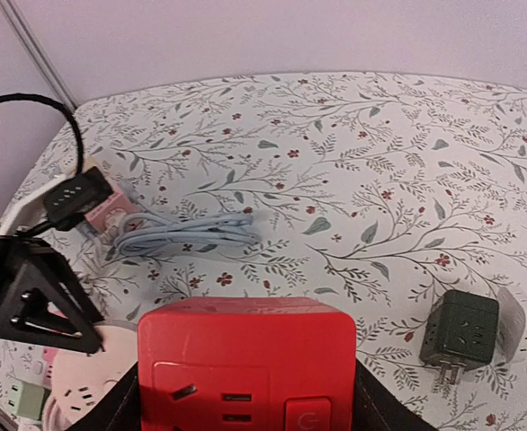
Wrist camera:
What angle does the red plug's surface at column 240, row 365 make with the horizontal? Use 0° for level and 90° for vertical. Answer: 28 deg
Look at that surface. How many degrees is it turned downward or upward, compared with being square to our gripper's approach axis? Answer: 35 deg upward
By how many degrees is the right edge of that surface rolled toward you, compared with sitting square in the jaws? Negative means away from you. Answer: 2
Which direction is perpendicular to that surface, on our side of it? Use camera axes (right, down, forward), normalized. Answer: [0.02, -0.17, -0.98]
